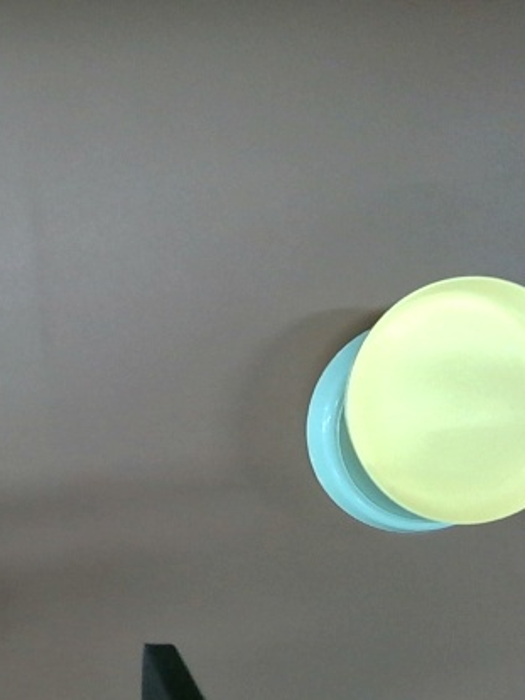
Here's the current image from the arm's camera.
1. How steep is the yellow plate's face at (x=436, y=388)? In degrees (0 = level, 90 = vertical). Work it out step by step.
Normal (right, down, forward): [0.31, -0.01, -0.95]
Up: [0.36, 0.00, -0.93]
Result: 4°
